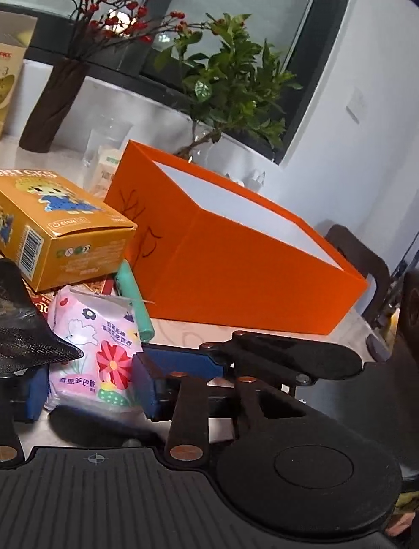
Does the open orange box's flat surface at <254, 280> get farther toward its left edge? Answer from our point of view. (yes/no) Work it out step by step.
Normal (right, down, forward): x=0.40, y=0.65, z=-0.64
Result: No.
